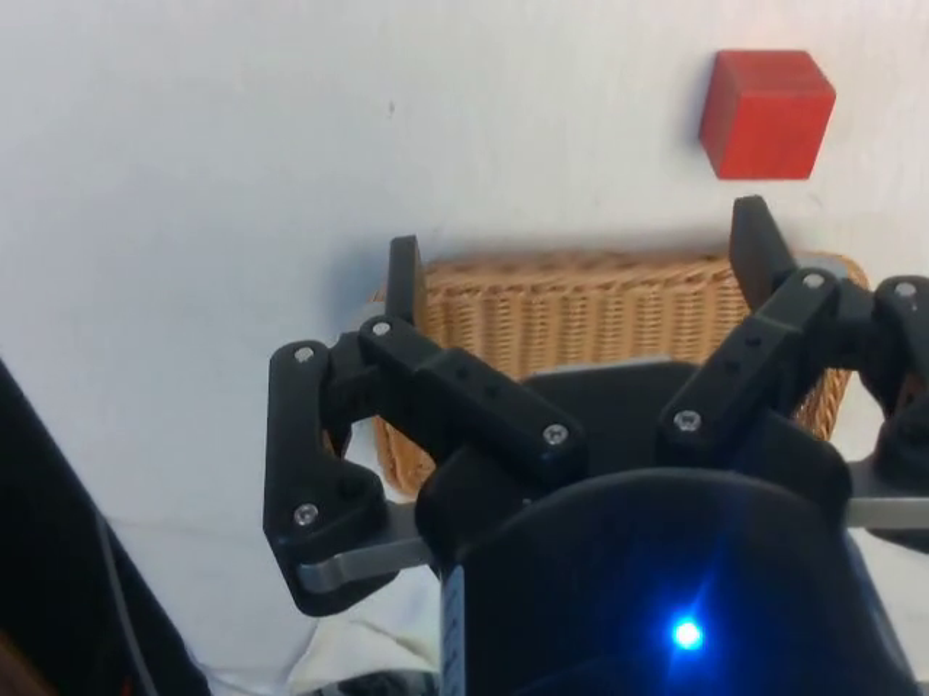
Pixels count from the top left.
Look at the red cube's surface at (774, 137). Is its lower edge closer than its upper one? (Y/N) N
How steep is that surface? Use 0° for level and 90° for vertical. 1 degree
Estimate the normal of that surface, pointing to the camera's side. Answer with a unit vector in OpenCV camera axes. [0.03, 0.67, -0.74]
